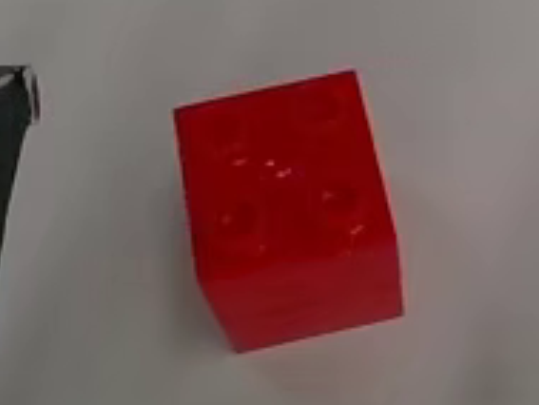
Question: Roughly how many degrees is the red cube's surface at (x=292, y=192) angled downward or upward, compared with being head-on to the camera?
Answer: 21 deg up

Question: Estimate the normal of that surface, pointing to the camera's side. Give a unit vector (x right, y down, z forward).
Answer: x=-0.13, y=-0.35, z=-0.93

